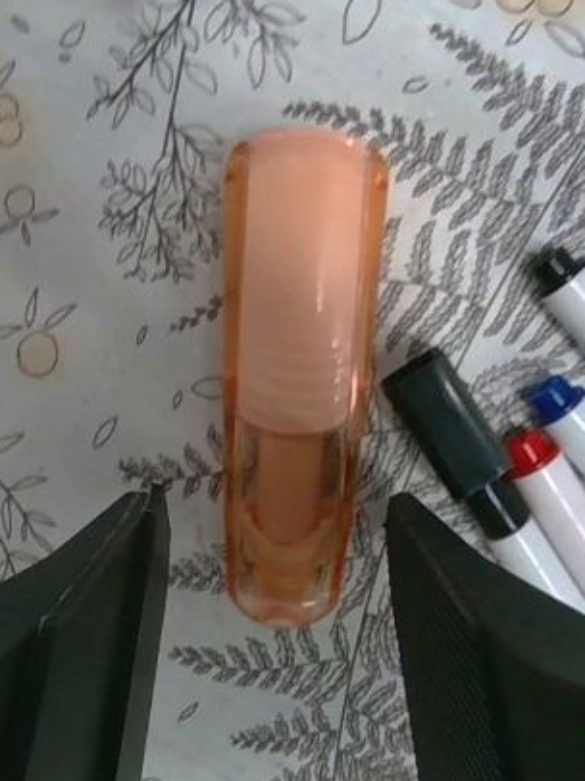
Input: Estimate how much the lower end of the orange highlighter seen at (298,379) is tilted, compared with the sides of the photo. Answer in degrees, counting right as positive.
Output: -4
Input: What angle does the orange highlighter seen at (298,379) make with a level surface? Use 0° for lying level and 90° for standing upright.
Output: 2°.
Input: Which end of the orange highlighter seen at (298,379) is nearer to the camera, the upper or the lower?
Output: Upper.
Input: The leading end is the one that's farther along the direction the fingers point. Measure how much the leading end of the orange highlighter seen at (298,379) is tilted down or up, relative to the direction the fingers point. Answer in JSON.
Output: {"direction": "up", "degrees": 51}
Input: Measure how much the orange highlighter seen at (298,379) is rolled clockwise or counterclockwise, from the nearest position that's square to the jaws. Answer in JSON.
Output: {"direction": "clockwise", "degrees": 5}
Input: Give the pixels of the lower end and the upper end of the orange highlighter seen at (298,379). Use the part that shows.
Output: (279,626) and (316,129)
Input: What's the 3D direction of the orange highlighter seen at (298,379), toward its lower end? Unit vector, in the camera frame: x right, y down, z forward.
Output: (-0.07, 0.98, 0.18)
